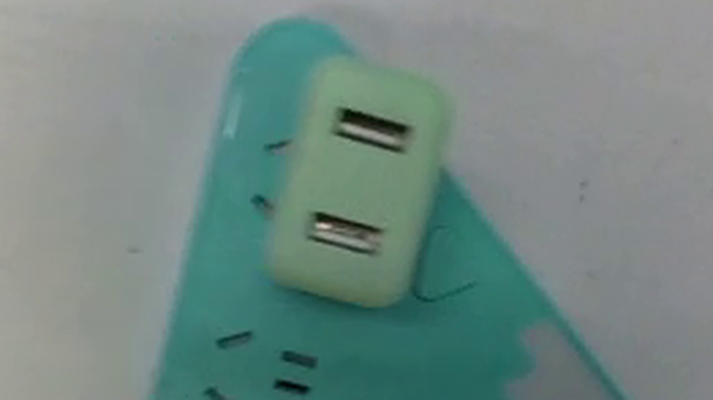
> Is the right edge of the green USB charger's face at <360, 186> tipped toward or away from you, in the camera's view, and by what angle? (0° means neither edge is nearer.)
Away by 5 degrees.
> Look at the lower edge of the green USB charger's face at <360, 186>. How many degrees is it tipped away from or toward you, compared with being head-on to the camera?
Toward by 4 degrees.
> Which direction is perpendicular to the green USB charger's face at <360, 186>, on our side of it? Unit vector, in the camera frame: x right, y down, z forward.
x=0.08, y=-0.05, z=-1.00
